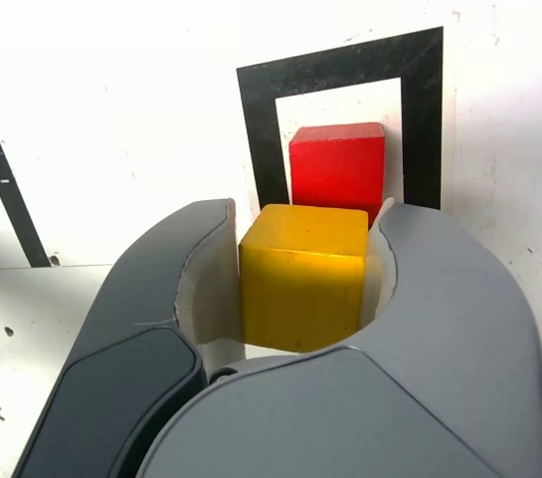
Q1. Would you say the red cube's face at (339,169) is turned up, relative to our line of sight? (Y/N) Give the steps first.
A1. Normal (right, down, forward): (-0.21, 0.34, -0.92)
Result: N

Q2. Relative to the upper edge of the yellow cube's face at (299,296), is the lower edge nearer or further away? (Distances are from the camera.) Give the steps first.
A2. Normal (right, down, forward): (-0.22, 0.32, -0.92)
Result: Further away

